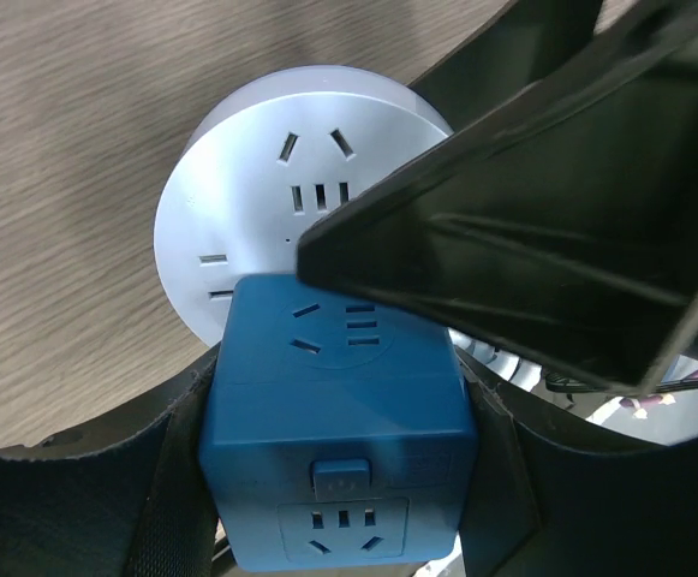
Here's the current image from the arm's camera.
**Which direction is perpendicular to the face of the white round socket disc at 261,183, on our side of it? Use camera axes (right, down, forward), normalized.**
[0.07, 0.54, -0.84]

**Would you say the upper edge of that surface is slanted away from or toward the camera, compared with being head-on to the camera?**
Toward

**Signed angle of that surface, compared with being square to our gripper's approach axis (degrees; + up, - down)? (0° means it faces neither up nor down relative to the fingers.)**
17

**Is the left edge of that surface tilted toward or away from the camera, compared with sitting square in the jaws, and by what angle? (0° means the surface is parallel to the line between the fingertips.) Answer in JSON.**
{"direction": "toward", "degrees": 4}

